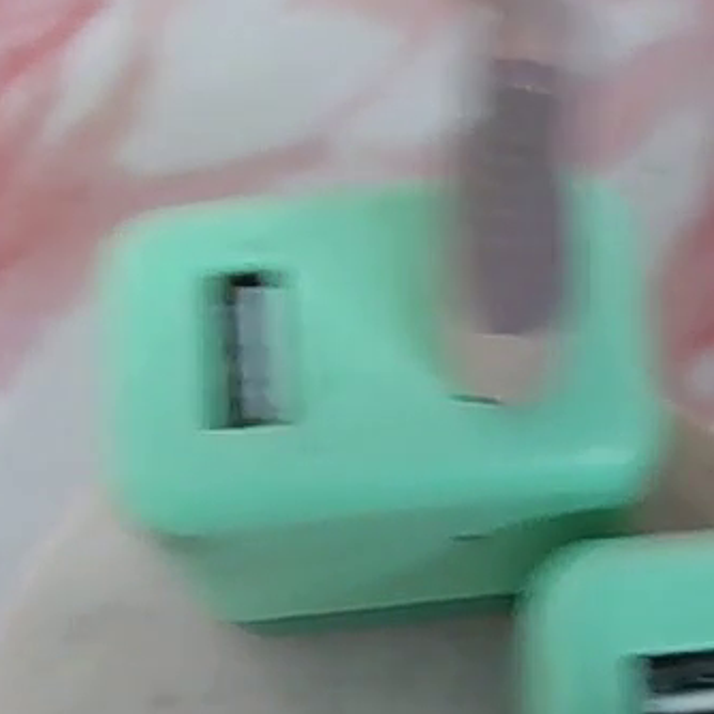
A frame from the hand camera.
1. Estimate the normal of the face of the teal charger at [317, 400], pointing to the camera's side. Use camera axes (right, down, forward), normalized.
x=-0.14, y=-0.29, z=-0.95
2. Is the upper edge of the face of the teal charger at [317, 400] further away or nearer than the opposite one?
further away
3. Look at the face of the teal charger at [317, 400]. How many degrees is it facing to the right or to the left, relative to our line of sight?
left by 10 deg
